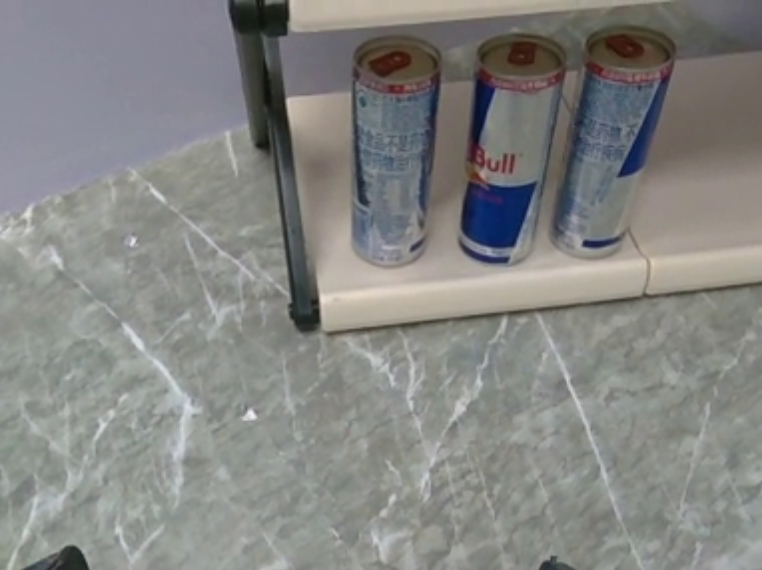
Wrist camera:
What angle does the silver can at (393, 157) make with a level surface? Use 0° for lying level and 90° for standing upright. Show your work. Ends: upper (401, 36); lower (387, 266)
Axis, lower to upper (right, down, forward): [0.04, -0.76, -0.64]
Up: [0.01, -0.72, -0.69]
Result: 86°
